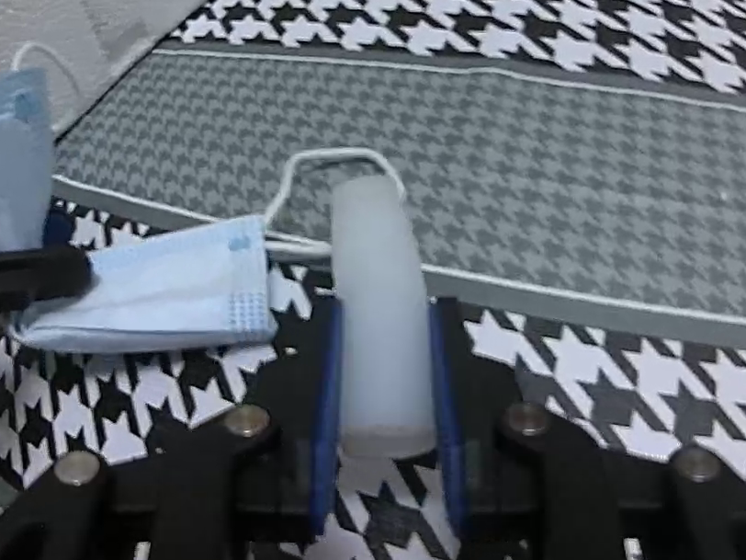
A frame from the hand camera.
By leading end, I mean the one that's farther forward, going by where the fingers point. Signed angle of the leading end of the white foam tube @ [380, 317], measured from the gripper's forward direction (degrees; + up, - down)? 18
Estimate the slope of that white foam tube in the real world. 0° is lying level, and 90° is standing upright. 11°
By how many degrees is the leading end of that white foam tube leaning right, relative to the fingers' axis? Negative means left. -5
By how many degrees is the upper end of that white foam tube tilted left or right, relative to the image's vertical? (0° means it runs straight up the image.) 7° left
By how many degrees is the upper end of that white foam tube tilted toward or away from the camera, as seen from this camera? 46° away
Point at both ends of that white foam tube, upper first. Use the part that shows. [364, 173] and [398, 459]
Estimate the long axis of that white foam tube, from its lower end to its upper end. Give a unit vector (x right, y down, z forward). [-0.07, -0.69, 0.72]
